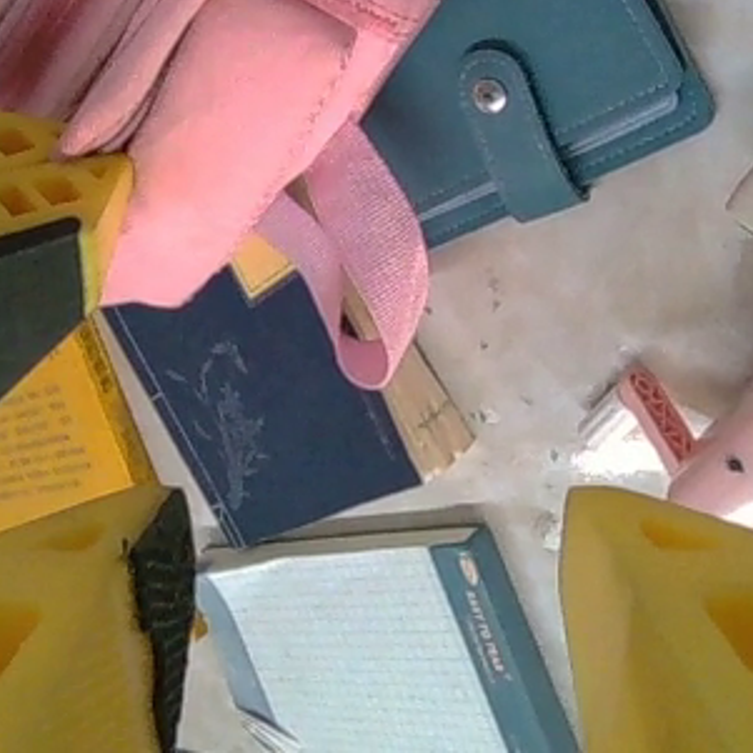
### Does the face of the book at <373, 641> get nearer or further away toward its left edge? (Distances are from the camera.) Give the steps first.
Normal (right, down, forward): [-0.53, 0.42, -0.74]
Result: Further away.

